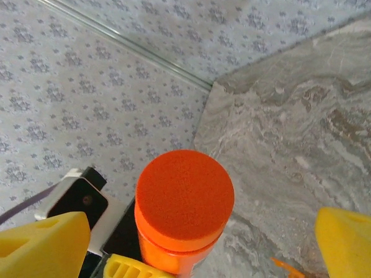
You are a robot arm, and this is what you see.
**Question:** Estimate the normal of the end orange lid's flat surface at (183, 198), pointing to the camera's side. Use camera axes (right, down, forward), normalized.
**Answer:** (0.04, -0.50, -0.86)

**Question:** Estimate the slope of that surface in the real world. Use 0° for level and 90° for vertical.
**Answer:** 62 degrees.

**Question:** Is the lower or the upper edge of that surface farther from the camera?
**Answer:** Upper.

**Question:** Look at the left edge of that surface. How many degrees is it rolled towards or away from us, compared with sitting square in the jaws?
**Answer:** Towards by 6 degrees.

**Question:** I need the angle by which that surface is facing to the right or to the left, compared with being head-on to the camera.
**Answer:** Right by 2 degrees.

